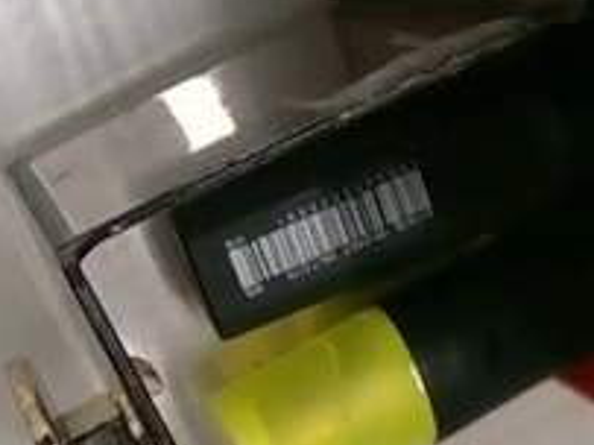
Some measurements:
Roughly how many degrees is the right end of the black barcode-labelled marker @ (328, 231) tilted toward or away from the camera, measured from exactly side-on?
away by 12 degrees
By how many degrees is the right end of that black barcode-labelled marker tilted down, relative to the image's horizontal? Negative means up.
-24
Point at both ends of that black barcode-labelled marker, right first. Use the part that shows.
(426, 188) and (233, 272)
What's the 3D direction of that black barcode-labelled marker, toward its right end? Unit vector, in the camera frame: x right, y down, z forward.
x=0.90, y=-0.39, z=0.19
